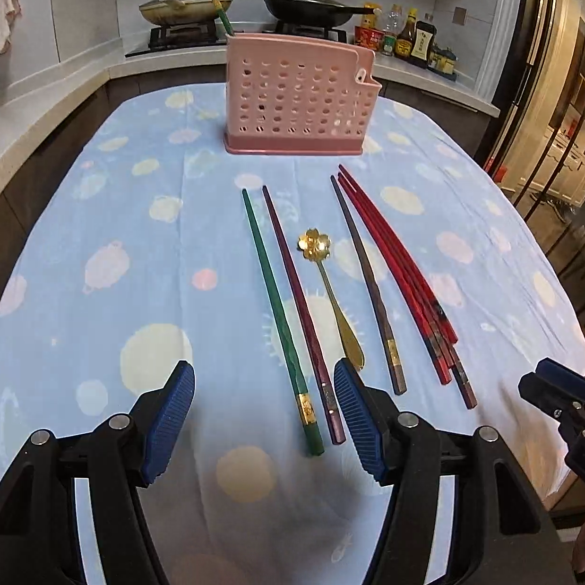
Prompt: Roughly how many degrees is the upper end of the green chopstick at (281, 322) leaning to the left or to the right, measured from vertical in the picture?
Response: 16° to the left.

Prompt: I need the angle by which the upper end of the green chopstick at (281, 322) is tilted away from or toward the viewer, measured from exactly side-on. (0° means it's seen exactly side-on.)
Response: 33° away from the viewer.

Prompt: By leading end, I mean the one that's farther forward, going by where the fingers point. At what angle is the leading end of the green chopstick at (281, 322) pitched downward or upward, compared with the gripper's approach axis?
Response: 40° upward.

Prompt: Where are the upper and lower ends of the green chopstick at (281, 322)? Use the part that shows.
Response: (243, 189) and (318, 455)

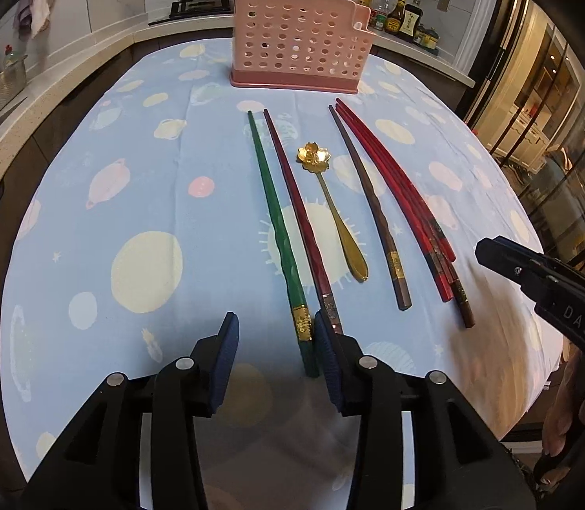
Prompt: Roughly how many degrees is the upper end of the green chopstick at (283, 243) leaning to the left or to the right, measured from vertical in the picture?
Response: 14° to the left.

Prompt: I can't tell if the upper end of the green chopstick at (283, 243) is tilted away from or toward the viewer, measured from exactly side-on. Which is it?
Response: Away from the viewer.

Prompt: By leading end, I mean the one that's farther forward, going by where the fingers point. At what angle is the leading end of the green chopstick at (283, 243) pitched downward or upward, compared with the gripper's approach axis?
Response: 48° upward.

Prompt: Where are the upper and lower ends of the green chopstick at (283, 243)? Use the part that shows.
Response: (249, 111) and (315, 377)

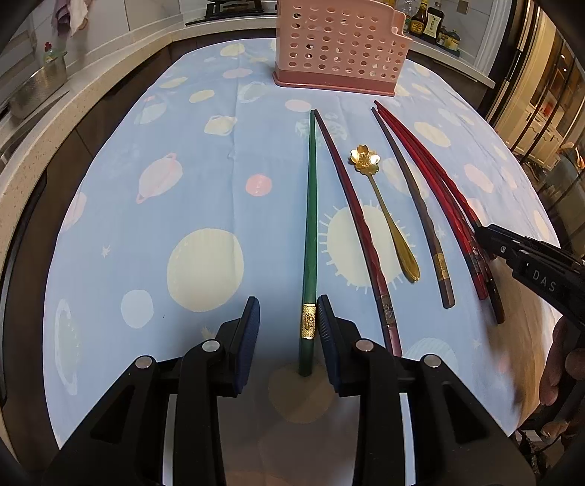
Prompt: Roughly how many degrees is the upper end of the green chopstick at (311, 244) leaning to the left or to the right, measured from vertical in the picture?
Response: 2° to the right.

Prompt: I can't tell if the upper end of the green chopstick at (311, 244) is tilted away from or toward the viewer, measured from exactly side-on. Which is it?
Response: Away from the viewer.

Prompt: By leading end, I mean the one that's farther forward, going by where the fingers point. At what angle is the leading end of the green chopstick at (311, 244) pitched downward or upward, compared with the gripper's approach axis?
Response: 46° upward.

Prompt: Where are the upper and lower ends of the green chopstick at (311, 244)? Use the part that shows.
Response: (312, 110) and (304, 376)

